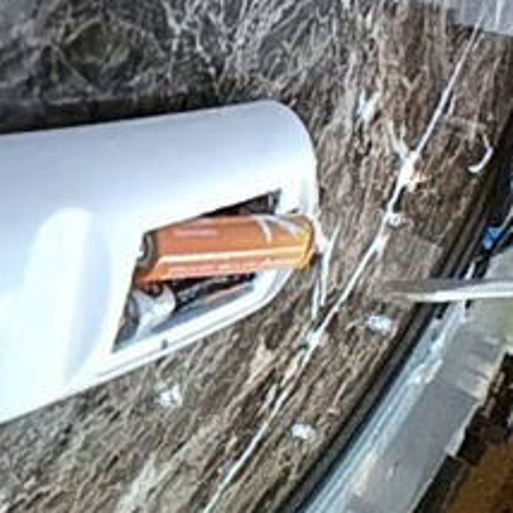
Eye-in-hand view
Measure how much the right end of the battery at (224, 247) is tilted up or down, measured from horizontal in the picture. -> up by 6°
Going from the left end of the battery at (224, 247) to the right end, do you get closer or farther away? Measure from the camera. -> farther away
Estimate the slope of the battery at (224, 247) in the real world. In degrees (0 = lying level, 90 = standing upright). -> 11°
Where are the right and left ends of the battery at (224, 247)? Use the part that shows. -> (314, 236) and (134, 256)
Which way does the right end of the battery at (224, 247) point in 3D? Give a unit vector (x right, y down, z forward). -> (0.61, -0.06, 0.79)
